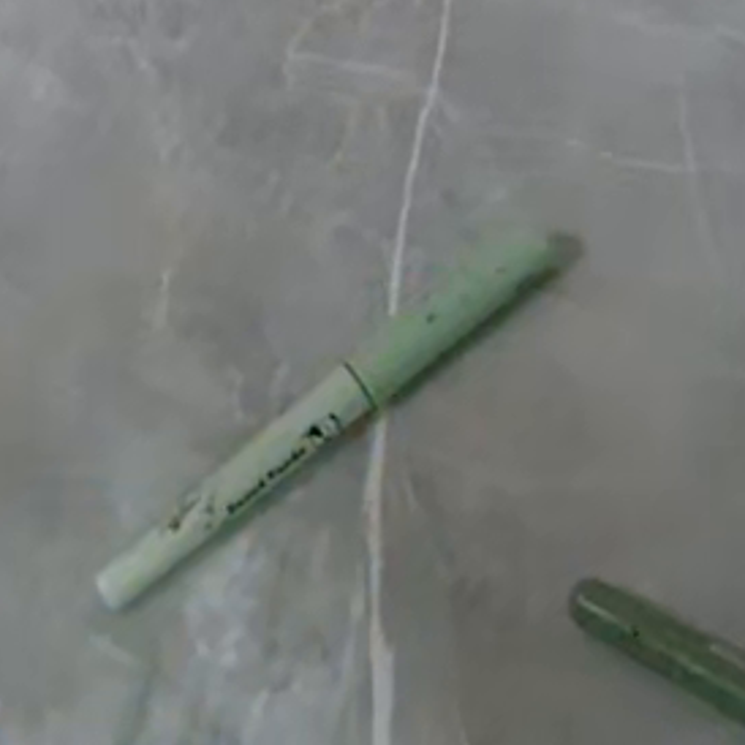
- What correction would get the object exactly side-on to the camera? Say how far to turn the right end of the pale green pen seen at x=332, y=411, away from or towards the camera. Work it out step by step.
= Ends: right x=562, y=224; left x=101, y=600
Axis, left to right (right, down, forward): (0.79, -0.61, 0.09)
Result: turn it 4 deg towards the camera
